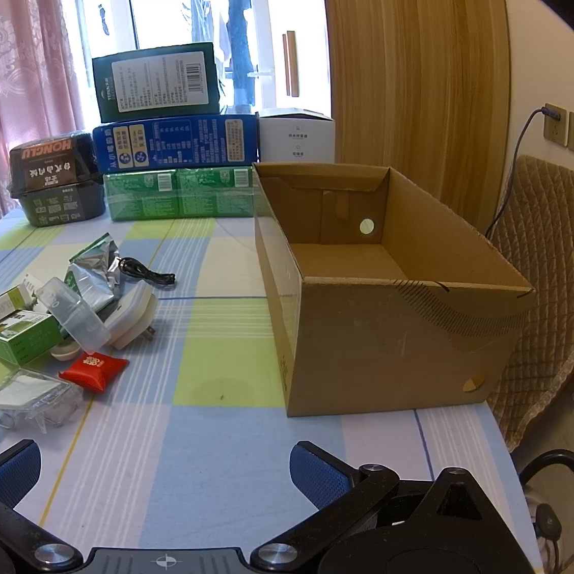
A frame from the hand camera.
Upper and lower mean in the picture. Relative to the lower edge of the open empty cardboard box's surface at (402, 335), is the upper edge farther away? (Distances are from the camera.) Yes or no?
no
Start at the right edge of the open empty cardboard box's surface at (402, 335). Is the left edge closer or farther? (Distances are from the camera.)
closer
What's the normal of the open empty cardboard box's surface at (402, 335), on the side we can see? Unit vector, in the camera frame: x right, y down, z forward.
x=0.14, y=0.51, z=-0.85
